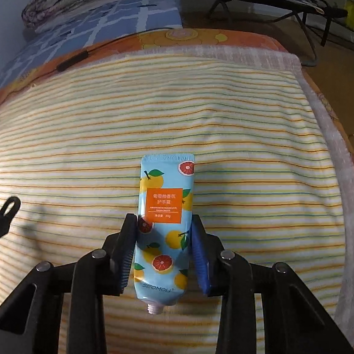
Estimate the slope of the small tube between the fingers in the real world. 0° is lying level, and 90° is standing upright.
6 degrees
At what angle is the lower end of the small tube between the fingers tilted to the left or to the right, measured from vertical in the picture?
left by 4 degrees
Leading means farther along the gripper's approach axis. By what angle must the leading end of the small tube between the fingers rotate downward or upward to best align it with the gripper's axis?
turn it down by 57 degrees
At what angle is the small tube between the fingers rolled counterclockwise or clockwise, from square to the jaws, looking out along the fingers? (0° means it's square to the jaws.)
CW by 5 degrees
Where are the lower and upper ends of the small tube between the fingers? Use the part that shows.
<156, 314> and <167, 152>
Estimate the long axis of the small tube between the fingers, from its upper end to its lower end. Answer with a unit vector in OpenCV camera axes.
x=-0.04, y=0.96, z=-0.28
